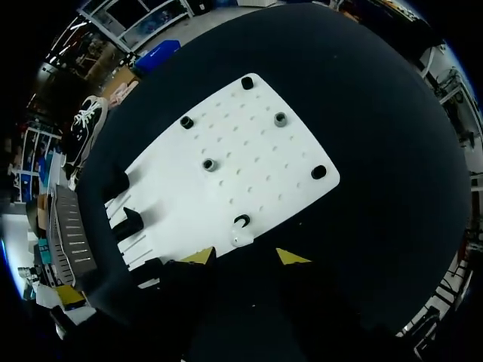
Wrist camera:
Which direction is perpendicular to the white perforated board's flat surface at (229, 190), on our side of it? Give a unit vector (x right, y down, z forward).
[-0.21, -0.12, -0.97]
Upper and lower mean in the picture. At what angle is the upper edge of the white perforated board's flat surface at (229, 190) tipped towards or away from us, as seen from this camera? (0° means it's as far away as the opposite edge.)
away by 4 degrees
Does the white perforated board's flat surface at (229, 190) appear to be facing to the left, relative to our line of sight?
yep
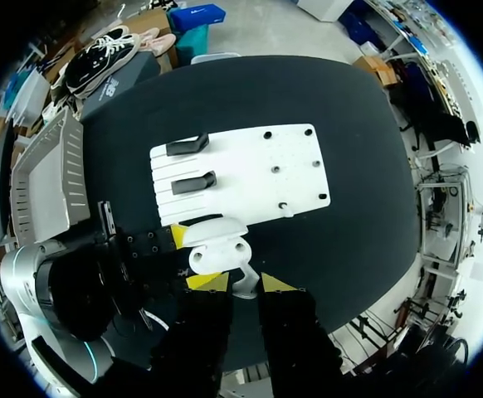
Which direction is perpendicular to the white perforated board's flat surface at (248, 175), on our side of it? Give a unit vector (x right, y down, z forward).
[0.12, -0.01, -0.99]
